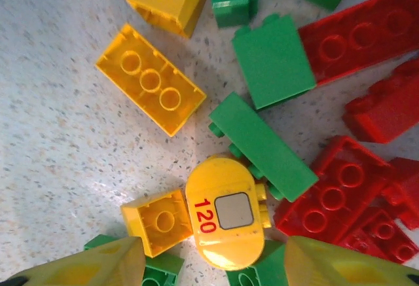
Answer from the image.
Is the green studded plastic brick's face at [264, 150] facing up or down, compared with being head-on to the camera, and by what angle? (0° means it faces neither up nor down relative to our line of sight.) Down by 6°
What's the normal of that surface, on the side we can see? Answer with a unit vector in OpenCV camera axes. (-0.16, 0.07, -0.98)
